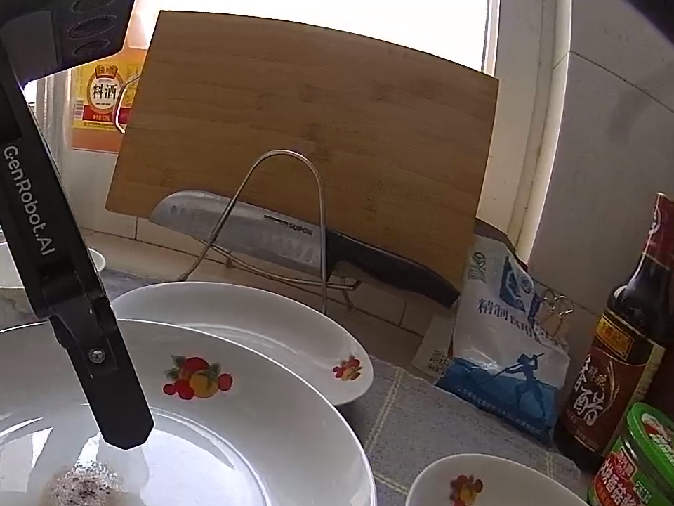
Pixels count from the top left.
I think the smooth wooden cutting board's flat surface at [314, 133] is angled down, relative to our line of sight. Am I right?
Nope
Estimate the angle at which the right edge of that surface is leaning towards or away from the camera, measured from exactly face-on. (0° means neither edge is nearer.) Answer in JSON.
{"direction": "towards", "degrees": 8}
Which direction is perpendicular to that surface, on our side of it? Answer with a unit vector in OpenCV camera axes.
x=-0.08, y=-0.14, z=-0.99
